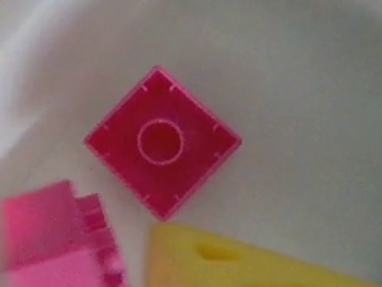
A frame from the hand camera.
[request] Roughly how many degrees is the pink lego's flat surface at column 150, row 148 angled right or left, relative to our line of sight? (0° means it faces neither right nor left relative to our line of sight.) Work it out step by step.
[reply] Normal (right, down, forward): [-0.03, -0.10, -0.99]
Result: 6 deg left
